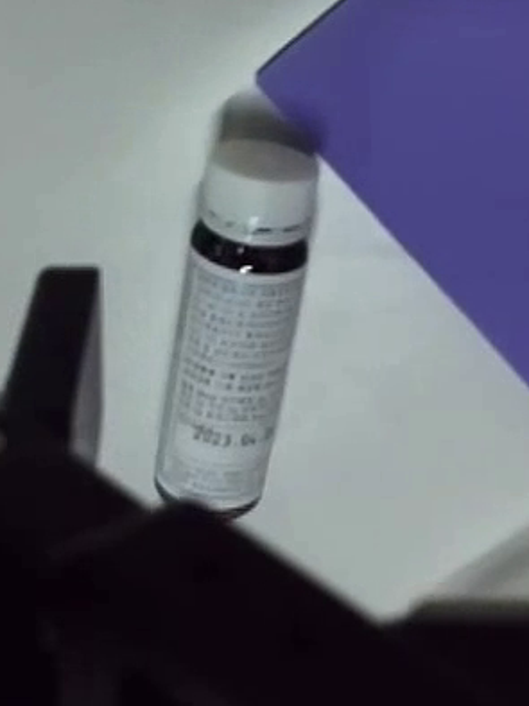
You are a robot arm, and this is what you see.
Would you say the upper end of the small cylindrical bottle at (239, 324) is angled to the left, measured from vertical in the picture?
No.
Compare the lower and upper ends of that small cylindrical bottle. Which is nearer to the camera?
The upper end.
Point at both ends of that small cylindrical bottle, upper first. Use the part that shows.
(272, 143) and (206, 511)
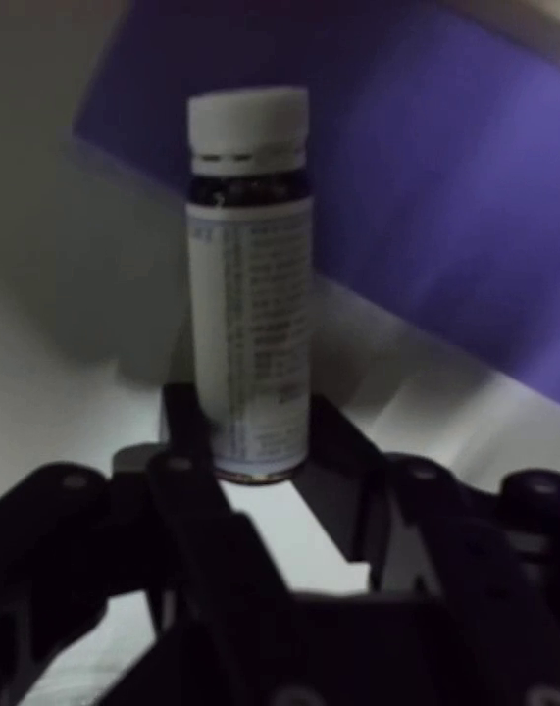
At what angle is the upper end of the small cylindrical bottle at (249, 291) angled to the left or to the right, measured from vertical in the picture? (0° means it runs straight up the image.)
2° to the left.
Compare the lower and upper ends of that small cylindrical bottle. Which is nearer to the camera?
The upper end.
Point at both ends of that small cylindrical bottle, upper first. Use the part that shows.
(243, 89) and (256, 483)
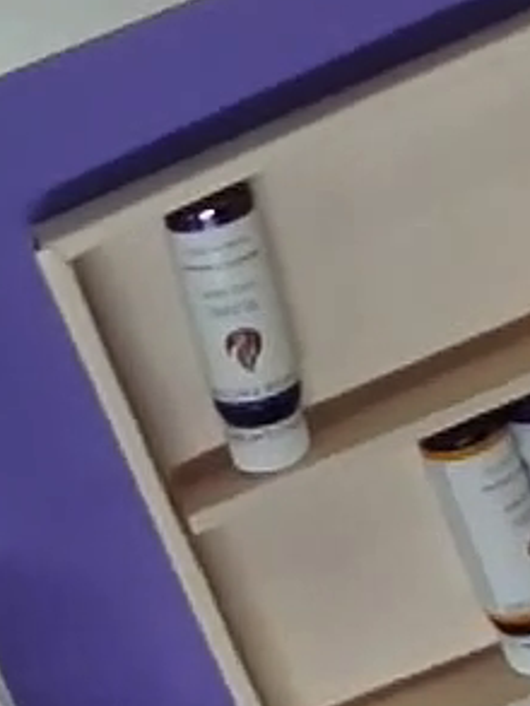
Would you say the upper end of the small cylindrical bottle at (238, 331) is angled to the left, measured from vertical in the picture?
Yes.
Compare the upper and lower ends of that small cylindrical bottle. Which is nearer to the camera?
The upper end.
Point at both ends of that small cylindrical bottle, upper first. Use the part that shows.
(203, 192) and (274, 471)
